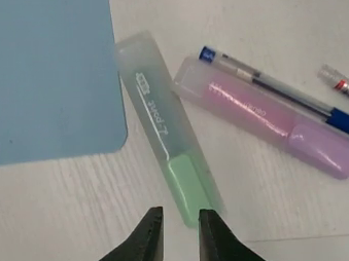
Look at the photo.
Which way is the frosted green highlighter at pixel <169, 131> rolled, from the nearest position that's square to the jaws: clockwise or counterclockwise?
Counterclockwise.
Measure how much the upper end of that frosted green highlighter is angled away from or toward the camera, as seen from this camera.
Away by 1°.
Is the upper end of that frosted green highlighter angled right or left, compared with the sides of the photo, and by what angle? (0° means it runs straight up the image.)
Left by 24°.
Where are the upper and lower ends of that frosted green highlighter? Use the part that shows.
<128, 38> and <209, 221>
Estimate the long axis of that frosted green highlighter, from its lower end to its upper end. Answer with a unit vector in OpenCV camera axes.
x=-0.40, y=-0.91, z=0.02
